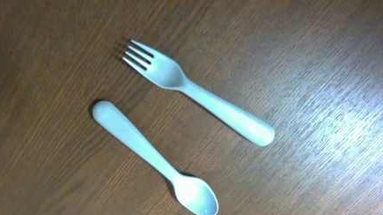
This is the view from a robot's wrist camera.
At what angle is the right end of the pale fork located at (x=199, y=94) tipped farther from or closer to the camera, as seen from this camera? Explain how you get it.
Ends: right (x=271, y=141); left (x=127, y=48)
Axis, left to right (right, down, forward): x=0.82, y=0.52, z=0.23
Result: 14° farther from the camera
